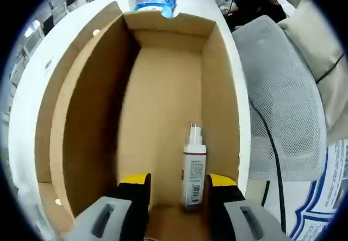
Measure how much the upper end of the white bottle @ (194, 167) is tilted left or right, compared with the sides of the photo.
Right by 3°.
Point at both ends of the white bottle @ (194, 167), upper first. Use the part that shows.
(195, 123) and (191, 209)
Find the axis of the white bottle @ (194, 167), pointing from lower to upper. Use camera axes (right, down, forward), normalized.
(0.06, -0.96, 0.28)
